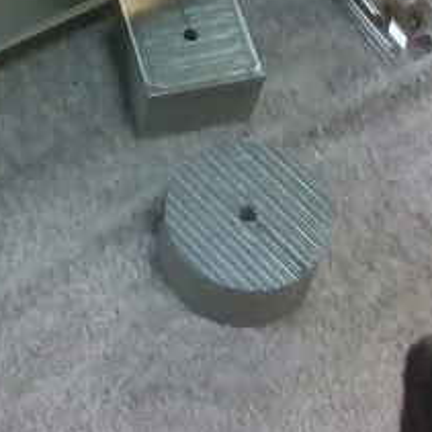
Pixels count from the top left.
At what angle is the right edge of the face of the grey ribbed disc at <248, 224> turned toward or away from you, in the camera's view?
8 deg away

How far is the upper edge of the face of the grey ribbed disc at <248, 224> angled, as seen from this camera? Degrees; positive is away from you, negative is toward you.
24

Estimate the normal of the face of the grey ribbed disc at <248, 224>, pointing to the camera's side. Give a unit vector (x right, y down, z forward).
[0.11, -0.42, -0.90]

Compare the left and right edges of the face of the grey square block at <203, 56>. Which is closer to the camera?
left

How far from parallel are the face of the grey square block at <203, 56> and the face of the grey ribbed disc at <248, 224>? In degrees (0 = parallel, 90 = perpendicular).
2 deg

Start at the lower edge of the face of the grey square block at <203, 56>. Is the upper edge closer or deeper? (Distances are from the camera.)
deeper

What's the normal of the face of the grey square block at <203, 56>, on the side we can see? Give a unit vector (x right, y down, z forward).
[0.14, -0.41, -0.90]

